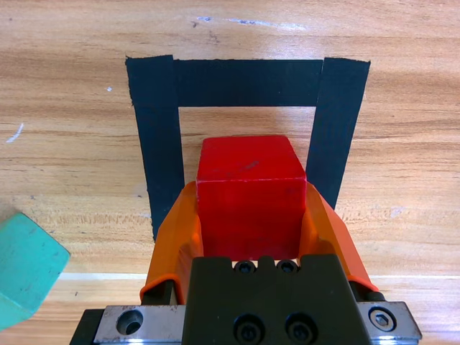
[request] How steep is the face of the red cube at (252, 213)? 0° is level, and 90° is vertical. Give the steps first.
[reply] Normal (right, down, forward): x=-0.01, y=0.46, z=-0.89
Up: x=0.00, y=0.49, z=-0.87
Result: 2 degrees.
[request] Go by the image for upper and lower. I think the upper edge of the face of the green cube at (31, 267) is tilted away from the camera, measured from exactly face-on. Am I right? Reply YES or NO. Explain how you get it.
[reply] Normal (right, down, forward): x=0.86, y=-0.44, z=-0.24
Result: YES
